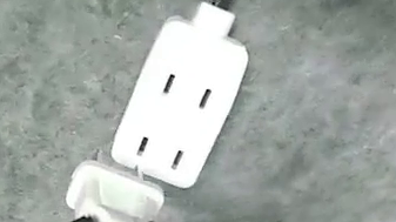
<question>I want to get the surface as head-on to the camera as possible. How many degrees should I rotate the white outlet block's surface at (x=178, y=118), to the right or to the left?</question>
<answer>turn it to the left by 2 degrees</answer>
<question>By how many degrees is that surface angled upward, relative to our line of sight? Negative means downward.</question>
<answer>-19</answer>
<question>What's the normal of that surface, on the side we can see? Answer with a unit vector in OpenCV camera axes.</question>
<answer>(0.07, 0.31, -0.95)</answer>
